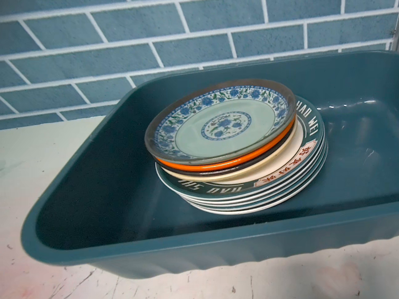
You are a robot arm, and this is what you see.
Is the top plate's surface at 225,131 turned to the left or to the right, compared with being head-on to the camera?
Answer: To the left.
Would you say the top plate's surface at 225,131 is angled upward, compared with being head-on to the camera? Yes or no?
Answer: Yes.
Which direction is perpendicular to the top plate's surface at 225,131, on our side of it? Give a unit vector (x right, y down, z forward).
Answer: (-0.39, -0.78, -0.49)
